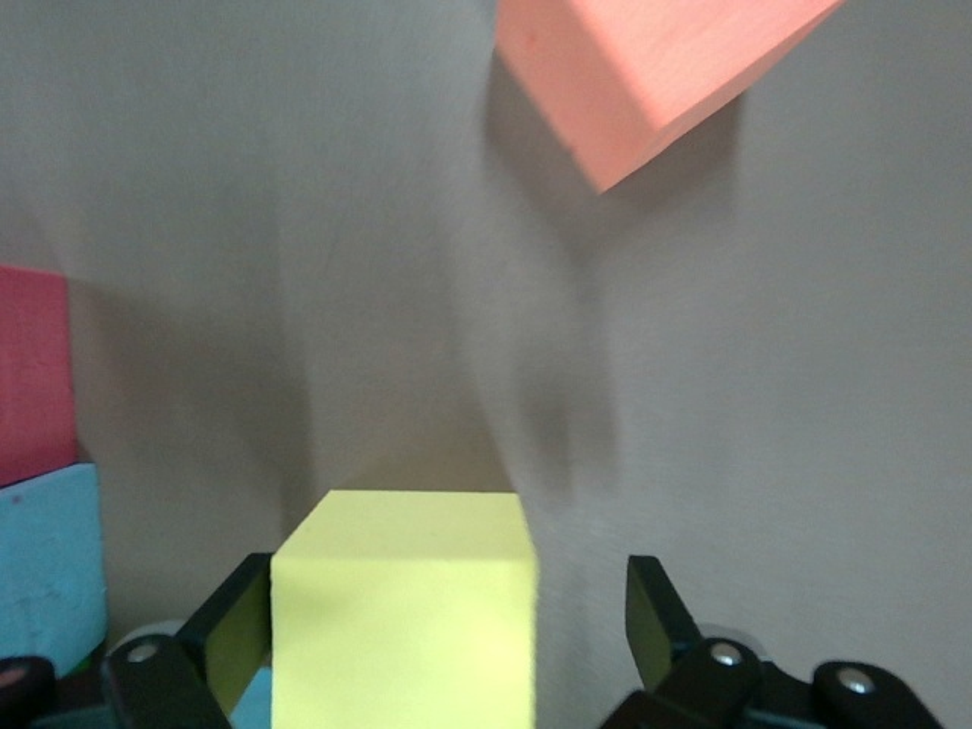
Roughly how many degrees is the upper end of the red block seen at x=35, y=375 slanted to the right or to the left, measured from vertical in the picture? to the left by 1 degree
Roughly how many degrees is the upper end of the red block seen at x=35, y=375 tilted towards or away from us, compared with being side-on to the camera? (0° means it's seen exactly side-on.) 0 degrees
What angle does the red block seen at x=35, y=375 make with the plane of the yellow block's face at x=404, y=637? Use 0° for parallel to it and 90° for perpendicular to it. 1 degree
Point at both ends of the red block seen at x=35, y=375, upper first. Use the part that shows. x=32, y=268 and x=38, y=482
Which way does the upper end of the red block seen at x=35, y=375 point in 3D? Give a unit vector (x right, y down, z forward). [-0.02, -1.00, 0.01]
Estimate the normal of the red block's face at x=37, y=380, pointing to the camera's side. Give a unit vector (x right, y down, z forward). [1.00, -0.02, 0.02]
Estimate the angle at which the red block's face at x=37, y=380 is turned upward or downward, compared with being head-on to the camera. upward by 2 degrees
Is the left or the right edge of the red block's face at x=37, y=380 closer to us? the left edge
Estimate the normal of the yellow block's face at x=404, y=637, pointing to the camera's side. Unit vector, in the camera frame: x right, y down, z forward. [0.03, 0.01, -1.00]
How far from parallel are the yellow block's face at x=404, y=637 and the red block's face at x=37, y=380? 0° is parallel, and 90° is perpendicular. 90 degrees
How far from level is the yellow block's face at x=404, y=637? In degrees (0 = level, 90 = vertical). 2 degrees
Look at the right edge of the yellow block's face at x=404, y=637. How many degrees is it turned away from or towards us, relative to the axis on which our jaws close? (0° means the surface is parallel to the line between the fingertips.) away from us by 2 degrees
